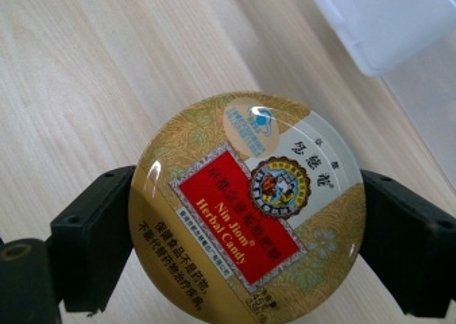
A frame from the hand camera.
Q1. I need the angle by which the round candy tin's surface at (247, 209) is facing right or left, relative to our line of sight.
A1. 7° right

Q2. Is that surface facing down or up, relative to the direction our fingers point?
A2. Up

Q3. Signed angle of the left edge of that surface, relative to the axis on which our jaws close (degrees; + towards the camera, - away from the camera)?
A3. 0

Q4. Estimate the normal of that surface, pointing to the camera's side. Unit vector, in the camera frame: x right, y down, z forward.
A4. x=0.06, y=0.00, z=-1.00

